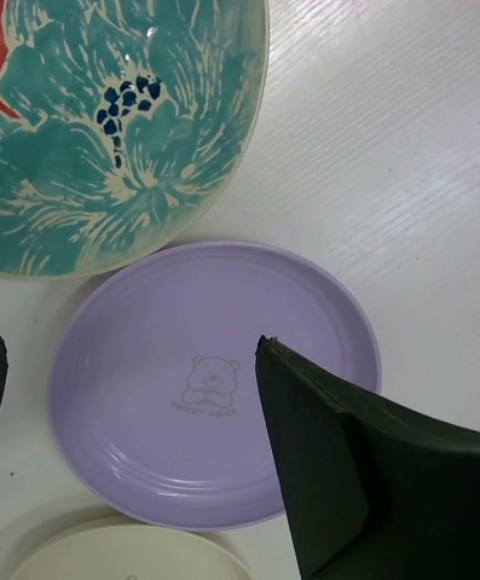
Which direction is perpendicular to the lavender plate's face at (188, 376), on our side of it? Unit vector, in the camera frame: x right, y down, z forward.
(0.20, 0.34, -0.92)
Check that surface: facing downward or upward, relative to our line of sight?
Down.
